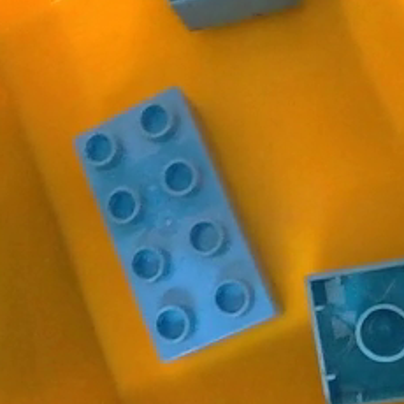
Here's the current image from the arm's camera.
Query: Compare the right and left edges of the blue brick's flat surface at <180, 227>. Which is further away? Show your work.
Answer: Normal (right, down, forward): (-0.18, -0.13, -0.97)
Result: left
